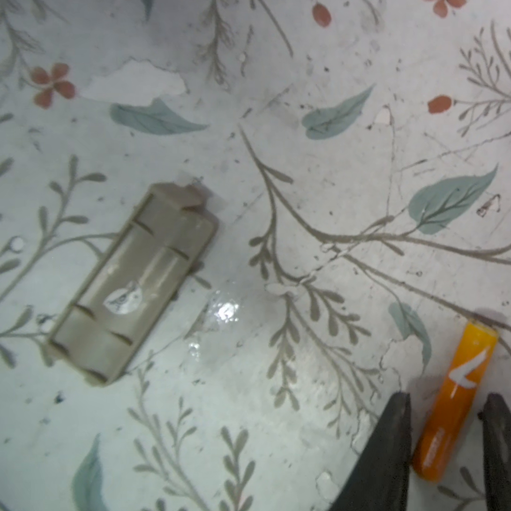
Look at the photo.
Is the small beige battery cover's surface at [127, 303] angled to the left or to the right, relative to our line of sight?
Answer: left
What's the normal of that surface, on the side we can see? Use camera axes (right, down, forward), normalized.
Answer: [-0.53, -0.02, -0.85]
